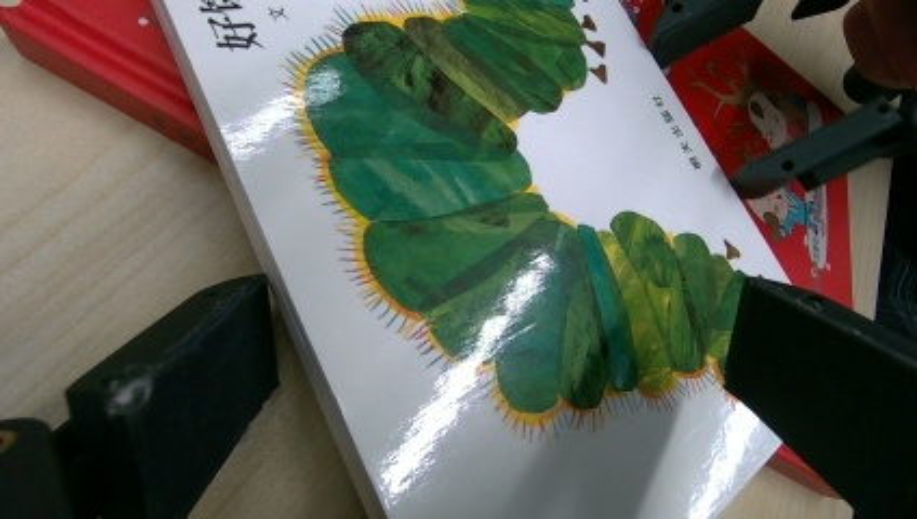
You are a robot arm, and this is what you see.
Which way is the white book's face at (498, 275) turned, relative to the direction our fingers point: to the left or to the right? Right
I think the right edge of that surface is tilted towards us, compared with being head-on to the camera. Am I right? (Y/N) N
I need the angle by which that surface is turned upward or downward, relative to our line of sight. Up by 20 degrees
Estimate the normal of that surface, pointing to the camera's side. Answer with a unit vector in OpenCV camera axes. (0.39, -0.33, -0.86)
